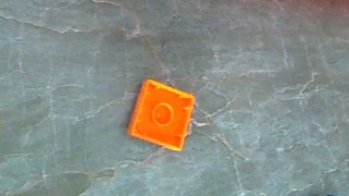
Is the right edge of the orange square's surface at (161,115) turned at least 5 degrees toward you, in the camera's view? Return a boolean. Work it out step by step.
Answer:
Normal (right, down, forward): [0.36, -0.06, -0.93]
Result: False
